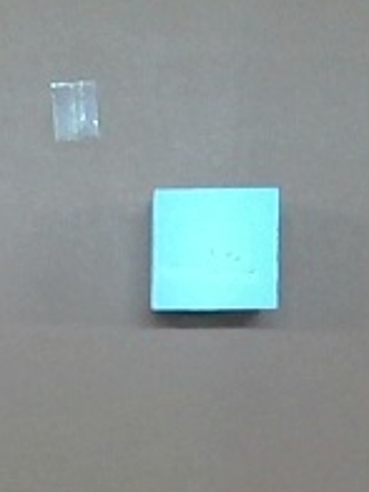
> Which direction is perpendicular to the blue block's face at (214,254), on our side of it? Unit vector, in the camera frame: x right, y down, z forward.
[0.06, -0.06, -1.00]
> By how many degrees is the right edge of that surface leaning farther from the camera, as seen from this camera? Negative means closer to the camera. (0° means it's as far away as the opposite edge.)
5
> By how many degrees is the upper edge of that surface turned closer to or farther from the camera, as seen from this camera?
3° farther
